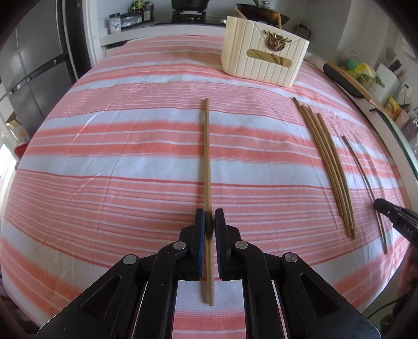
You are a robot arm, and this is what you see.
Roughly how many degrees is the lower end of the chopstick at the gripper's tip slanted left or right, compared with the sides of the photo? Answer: 1° right
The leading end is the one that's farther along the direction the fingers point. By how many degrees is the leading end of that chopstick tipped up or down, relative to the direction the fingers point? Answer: 42° up
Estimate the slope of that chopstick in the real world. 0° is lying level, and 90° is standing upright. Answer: 1°
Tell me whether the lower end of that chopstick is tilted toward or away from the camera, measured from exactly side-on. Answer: toward
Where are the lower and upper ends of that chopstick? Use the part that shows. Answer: 211,306 and 205,98
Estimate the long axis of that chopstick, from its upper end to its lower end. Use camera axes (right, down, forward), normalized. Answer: x=0.02, y=0.83, z=-0.56
